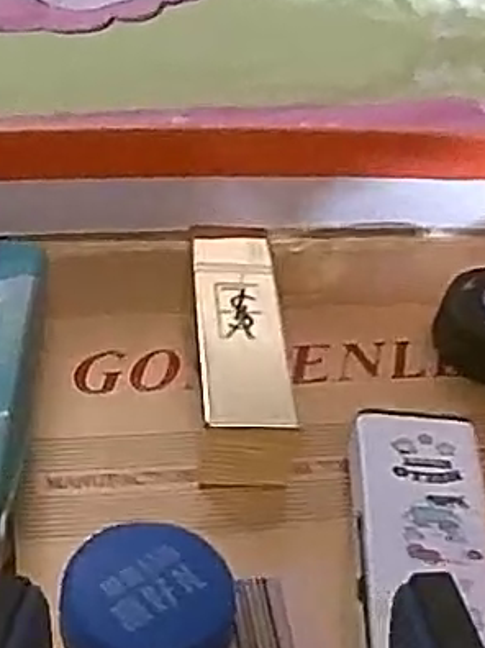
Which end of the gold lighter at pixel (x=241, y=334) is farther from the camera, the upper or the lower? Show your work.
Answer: Ends: lower (x=252, y=435); upper (x=230, y=233)
Axis, upper to lower (right, down, forward): x=0.07, y=0.70, z=-0.71
Result: the upper end
